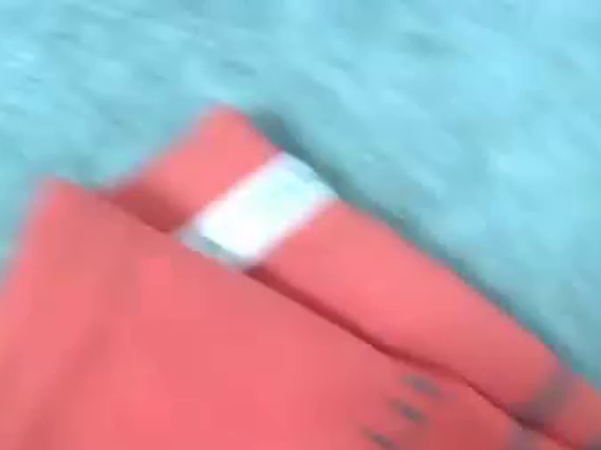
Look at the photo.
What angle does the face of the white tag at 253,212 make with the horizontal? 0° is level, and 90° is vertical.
1 degree.
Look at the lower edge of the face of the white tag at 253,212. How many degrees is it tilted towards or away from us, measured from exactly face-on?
Towards by 5 degrees.
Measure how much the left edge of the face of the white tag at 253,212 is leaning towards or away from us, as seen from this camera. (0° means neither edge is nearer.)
Towards by 1 degree.
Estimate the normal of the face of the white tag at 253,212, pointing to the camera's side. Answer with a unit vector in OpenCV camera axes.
[0.07, -0.08, -0.99]
